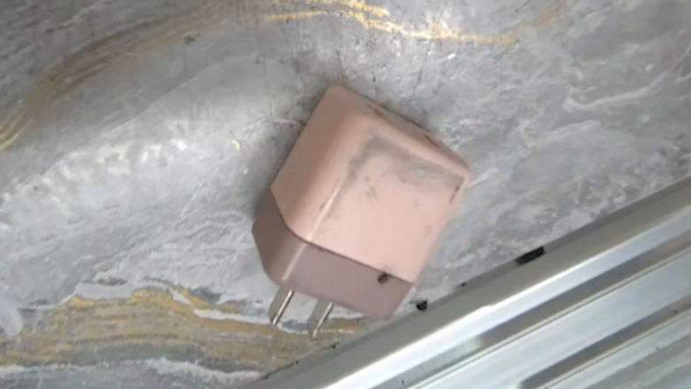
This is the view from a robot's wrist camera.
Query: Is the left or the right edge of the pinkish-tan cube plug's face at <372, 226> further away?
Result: Right.
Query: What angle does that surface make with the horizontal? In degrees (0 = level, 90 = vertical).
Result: 3°.
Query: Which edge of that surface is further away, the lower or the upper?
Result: Lower.
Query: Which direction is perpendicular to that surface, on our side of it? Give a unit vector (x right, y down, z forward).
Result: (0.34, 0.46, -0.82)
